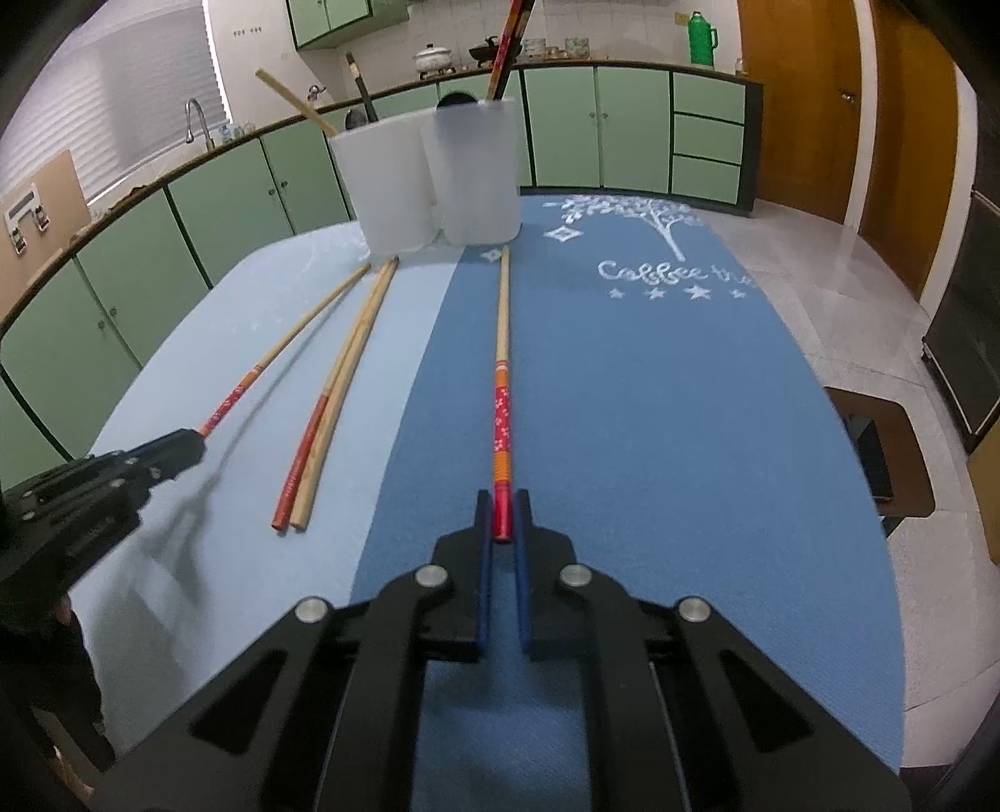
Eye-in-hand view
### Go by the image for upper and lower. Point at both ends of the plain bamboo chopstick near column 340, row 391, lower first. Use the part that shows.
column 296, row 529 and column 399, row 258

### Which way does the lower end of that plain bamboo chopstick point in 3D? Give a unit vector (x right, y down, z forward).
[0.00, 0.74, -0.67]

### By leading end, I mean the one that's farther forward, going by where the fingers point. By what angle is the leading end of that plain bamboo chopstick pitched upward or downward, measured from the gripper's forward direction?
Up by 33°

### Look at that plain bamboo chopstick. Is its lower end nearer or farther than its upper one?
Nearer

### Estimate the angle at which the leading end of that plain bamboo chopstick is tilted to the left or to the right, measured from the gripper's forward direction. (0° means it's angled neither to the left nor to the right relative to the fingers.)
0°

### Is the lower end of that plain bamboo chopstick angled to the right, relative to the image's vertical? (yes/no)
No

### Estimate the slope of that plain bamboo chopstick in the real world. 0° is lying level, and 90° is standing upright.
0°

